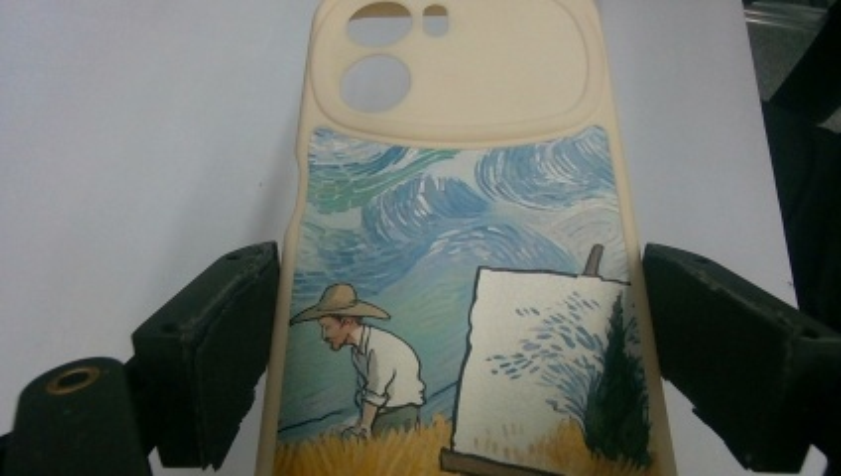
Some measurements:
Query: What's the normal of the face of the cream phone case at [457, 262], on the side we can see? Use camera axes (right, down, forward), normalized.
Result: [-0.01, -0.35, -0.94]
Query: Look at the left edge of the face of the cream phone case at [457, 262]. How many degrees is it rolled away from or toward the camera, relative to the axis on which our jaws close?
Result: 0°
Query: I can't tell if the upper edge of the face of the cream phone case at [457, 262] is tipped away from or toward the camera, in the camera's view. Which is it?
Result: away
